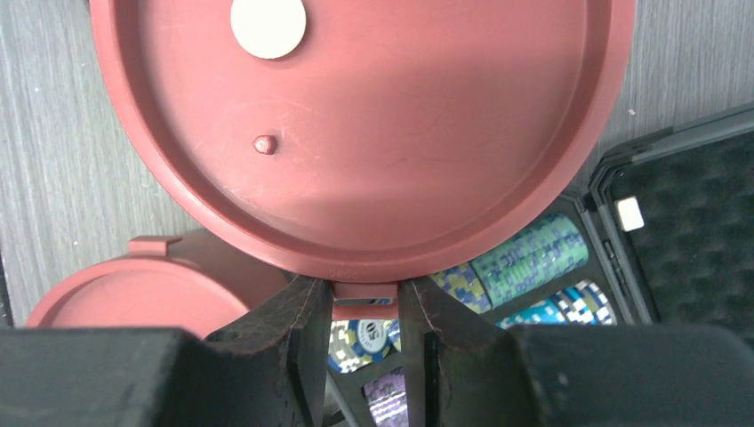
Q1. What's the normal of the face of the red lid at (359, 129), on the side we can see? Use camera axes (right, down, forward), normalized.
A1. x=0.02, y=0.13, z=-0.99

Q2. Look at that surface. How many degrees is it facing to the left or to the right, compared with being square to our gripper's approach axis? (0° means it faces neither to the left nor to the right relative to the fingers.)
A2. 0 deg.

